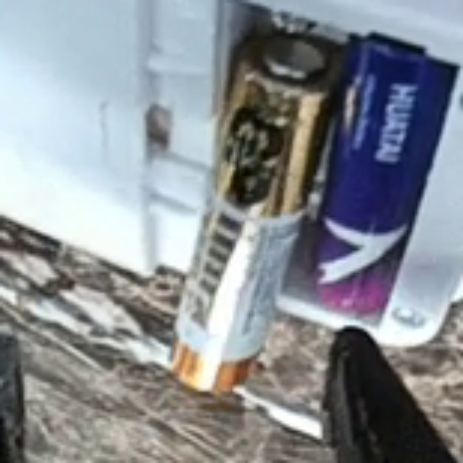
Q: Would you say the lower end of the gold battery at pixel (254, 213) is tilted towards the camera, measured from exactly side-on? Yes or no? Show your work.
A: Ends: lower (210, 393); upper (293, 33)
Axis, upper to lower (right, down, forward): x=-0.15, y=0.70, z=0.69
Result: no
